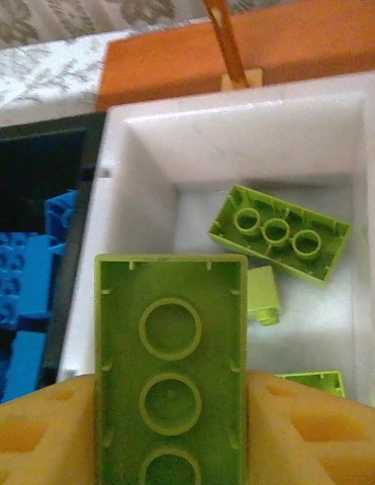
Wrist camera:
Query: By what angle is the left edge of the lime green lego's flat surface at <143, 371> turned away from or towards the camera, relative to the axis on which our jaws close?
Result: 3 degrees away
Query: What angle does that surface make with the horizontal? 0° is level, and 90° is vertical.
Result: 24 degrees
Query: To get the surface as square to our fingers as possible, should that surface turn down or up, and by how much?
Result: Turn it 29 degrees down
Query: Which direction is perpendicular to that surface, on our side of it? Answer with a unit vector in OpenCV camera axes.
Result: x=0.01, y=-0.06, z=-1.00
